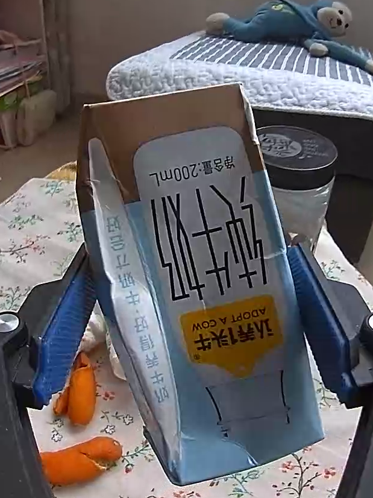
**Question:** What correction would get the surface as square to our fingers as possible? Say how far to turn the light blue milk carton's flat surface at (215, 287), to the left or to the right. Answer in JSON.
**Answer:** {"turn": "left", "degrees": 2}

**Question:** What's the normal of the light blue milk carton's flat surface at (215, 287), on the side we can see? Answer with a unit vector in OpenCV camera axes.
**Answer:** [0.00, 0.02, -1.00]

